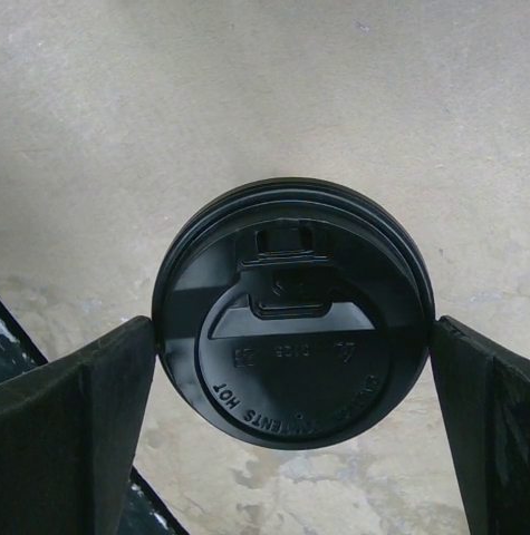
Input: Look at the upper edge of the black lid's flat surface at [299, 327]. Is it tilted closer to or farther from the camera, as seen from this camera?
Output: Closer.
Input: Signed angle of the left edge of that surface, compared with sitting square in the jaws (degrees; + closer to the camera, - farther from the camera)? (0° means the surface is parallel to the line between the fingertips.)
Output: 0
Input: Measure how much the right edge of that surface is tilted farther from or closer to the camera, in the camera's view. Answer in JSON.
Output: {"direction": "none", "degrees": 0}
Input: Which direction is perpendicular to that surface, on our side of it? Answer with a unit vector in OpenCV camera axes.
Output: x=-0.06, y=0.25, z=-0.97
